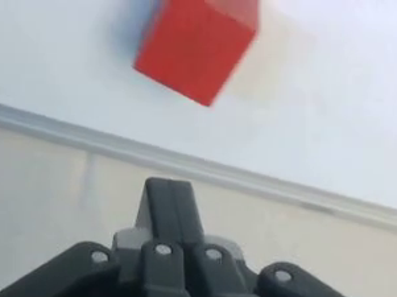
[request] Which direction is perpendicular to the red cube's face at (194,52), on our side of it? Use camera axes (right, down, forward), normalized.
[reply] x=-0.07, y=0.51, z=-0.86
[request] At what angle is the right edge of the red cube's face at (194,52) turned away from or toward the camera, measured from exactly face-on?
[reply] toward by 4°
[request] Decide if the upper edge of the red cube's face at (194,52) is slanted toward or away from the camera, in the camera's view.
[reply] toward
